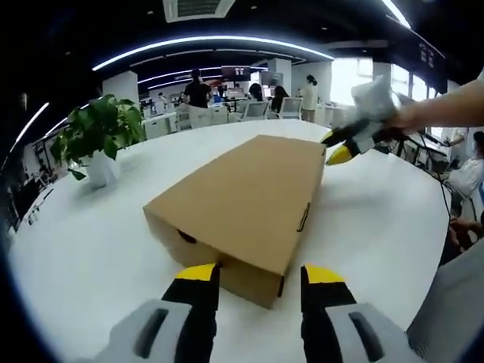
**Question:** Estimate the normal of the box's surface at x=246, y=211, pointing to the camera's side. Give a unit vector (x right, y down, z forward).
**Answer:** [-0.05, -0.86, -0.51]

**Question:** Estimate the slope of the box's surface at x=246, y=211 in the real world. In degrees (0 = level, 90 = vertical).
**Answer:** 1 degree

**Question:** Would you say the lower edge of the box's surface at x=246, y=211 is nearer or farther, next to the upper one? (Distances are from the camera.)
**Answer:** nearer

